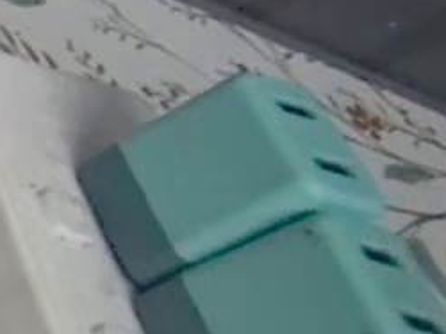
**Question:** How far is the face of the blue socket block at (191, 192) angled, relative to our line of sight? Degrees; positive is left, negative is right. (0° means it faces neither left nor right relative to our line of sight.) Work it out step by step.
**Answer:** Normal (right, down, forward): [-0.57, -0.23, -0.79]
Result: 36

